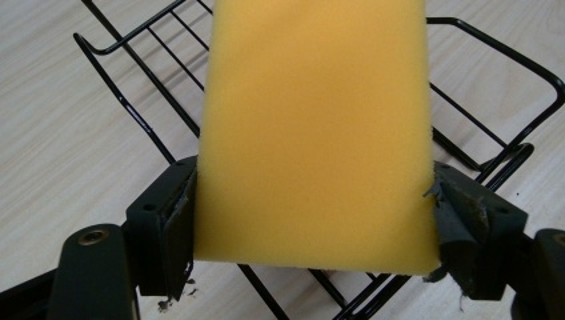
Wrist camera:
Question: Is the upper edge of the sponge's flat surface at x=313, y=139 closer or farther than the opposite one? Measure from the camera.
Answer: Farther

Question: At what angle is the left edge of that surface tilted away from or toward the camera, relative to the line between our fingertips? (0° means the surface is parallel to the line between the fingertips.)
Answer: 2° away from the camera

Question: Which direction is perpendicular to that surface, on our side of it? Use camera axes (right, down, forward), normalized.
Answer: (-0.03, -0.08, -1.00)

